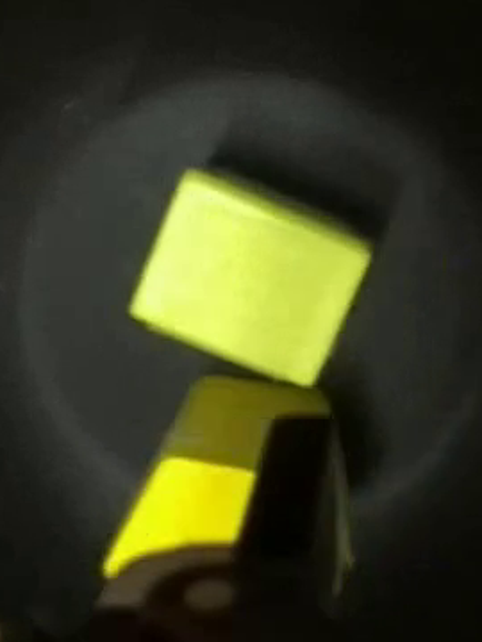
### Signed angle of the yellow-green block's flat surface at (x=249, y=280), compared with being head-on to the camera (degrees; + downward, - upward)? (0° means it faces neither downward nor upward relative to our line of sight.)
16

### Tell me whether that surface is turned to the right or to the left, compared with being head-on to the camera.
left

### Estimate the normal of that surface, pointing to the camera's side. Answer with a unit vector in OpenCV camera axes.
(-0.15, 0.31, -0.94)

